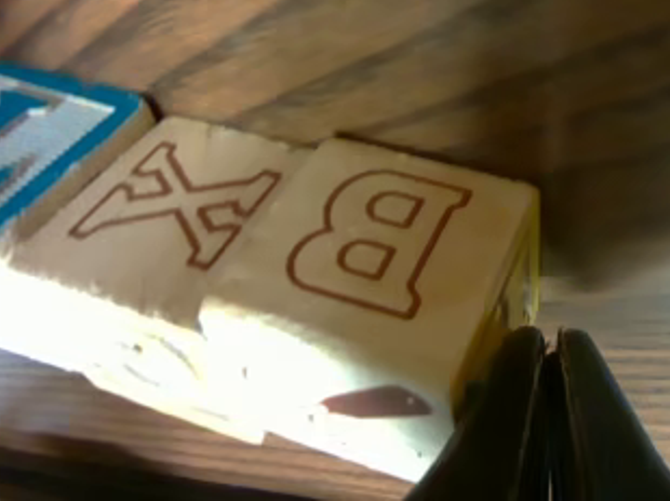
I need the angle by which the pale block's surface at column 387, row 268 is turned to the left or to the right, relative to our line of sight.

left by 11°

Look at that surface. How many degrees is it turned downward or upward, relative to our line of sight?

up by 33°

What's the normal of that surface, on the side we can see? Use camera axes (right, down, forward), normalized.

(-0.21, -0.57, -0.80)

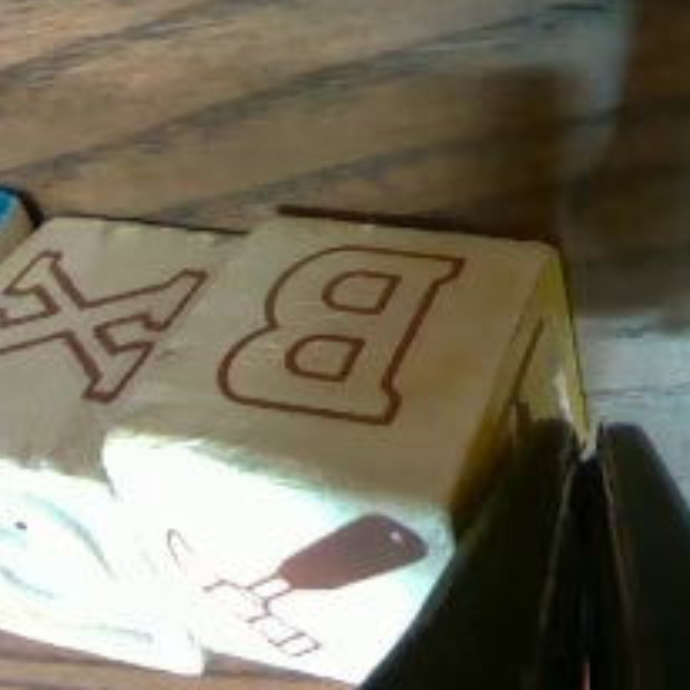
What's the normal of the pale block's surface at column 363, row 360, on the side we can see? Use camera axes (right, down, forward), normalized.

(-0.17, -0.73, -0.66)

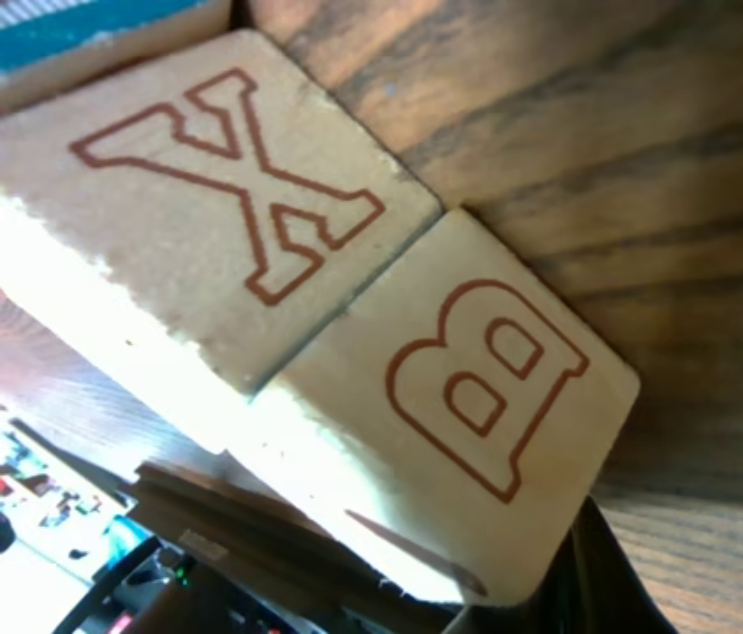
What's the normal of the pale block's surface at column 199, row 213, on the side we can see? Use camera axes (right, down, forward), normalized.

(0.17, -0.32, -0.93)

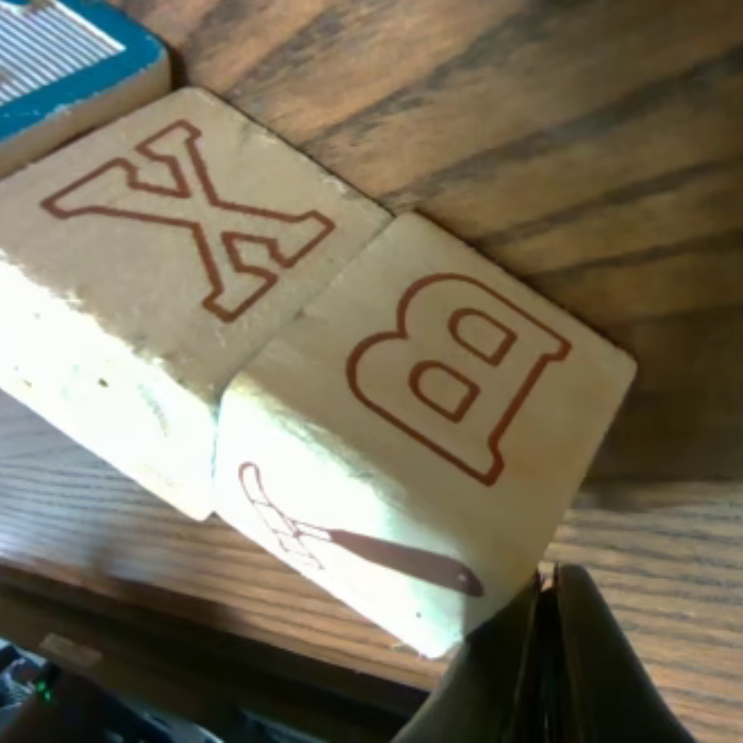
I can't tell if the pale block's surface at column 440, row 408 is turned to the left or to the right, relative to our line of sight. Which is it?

right

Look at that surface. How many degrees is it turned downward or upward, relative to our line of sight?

up by 25°

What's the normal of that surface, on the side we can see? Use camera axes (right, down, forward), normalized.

(0.11, -0.45, -0.89)

